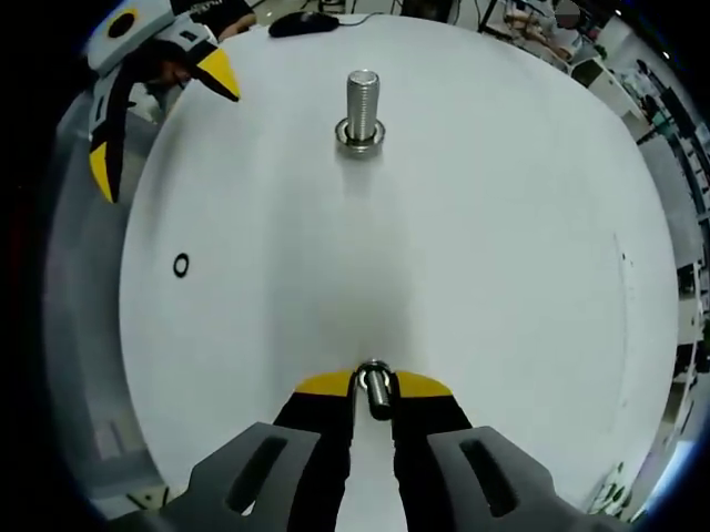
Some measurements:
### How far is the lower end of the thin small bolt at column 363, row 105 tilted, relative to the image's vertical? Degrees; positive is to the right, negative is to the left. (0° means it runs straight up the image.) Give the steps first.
Ends: lower column 359, row 140; upper column 366, row 70
Result: -5

